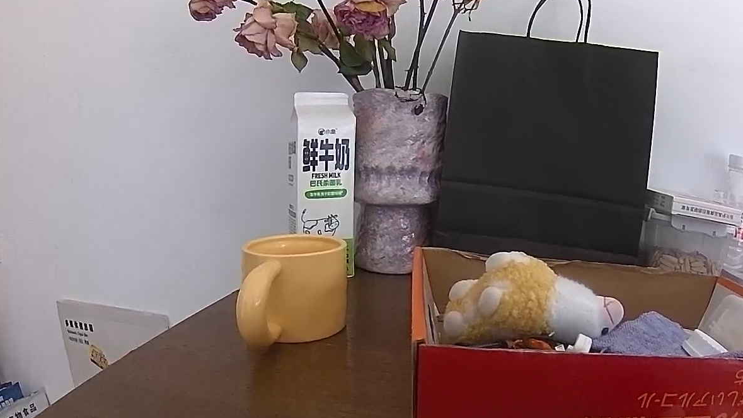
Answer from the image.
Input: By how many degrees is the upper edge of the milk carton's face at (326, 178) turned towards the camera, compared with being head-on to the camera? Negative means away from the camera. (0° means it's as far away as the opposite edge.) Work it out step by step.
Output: Normal (right, down, forward): x=0.32, y=0.10, z=-0.94
Result: 2
